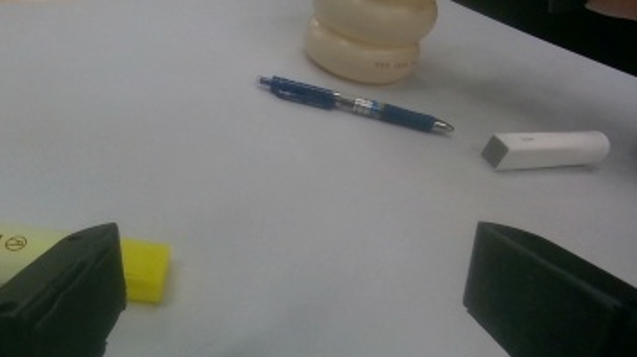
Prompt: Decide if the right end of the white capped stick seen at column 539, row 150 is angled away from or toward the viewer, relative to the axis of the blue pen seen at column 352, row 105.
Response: away from the viewer

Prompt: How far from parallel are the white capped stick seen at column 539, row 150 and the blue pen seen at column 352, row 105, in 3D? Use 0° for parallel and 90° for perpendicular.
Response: 24 degrees

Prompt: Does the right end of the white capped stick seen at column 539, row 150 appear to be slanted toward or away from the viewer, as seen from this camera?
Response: away from the viewer

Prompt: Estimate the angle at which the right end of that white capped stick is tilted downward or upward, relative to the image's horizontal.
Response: 3 degrees upward

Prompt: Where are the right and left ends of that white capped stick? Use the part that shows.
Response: column 608, row 147 and column 481, row 153

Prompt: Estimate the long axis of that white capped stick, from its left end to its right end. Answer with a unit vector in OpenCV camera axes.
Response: (0.92, -0.05, 0.38)

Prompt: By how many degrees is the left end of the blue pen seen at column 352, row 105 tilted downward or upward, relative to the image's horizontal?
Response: 14 degrees upward

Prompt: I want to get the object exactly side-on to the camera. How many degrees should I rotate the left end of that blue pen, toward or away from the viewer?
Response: turn it 8 degrees away from the viewer

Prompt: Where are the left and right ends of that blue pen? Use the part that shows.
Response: column 258, row 82 and column 453, row 129

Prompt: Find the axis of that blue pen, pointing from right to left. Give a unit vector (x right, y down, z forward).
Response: (-0.96, -0.25, -0.10)

